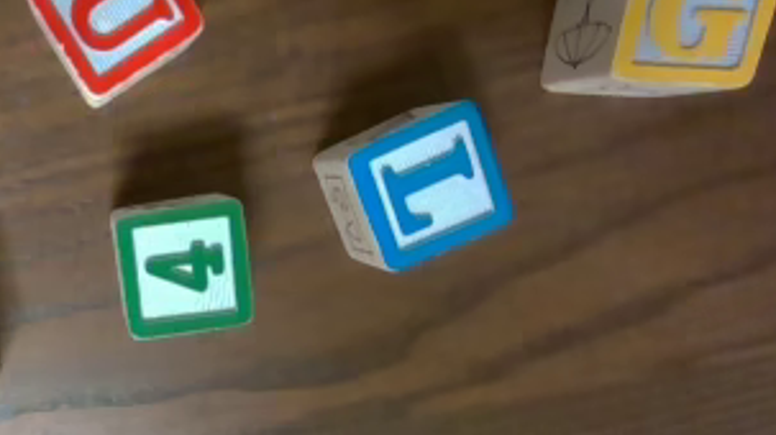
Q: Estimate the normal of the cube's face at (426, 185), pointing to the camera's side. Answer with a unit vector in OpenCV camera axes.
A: (0.32, 0.05, -0.94)
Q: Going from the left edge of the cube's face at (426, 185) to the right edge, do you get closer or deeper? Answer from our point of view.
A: deeper
